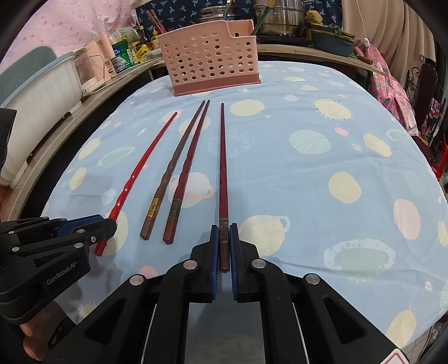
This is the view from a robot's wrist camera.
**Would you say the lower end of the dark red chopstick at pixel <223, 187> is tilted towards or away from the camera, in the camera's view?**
Towards the camera.

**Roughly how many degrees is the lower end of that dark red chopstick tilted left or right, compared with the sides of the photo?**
Right by 1 deg.

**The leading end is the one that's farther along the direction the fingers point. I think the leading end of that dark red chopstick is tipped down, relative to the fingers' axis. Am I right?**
Nope.

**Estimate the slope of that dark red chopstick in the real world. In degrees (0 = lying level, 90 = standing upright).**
1 deg.

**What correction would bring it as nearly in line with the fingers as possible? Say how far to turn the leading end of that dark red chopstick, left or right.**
Turn it right by 1 deg.

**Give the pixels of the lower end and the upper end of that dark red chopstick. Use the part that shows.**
<224, 272> and <222, 102>

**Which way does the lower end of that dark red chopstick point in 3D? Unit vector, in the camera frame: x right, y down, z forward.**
x=0.01, y=0.76, z=-0.65

